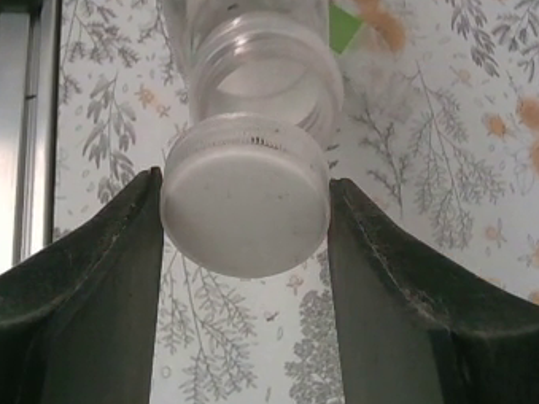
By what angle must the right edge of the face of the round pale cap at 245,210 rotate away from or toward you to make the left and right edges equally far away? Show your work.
Normal (right, down, forward): [0.00, 0.58, -0.82]
Result: turn it away from me by 2°
